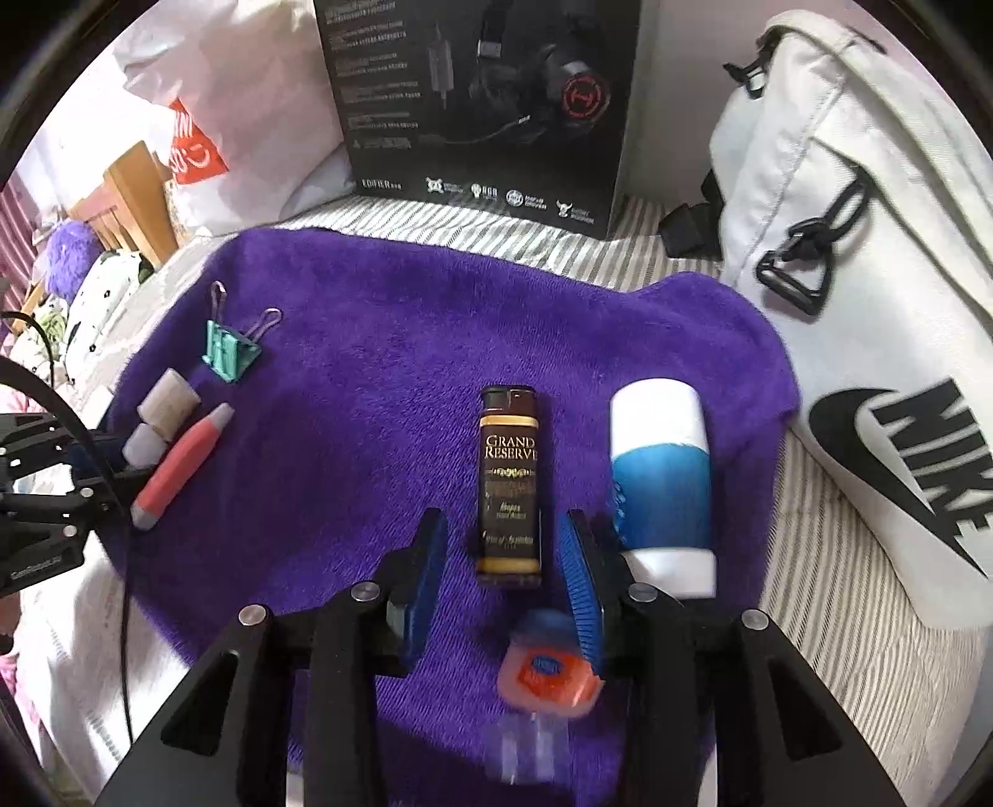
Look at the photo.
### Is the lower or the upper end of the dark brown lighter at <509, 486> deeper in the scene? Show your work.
Ends: lower <512, 587>; upper <507, 385>
Axis, upper to lower (right, down, forward): x=0.01, y=0.86, z=-0.51
Result: upper

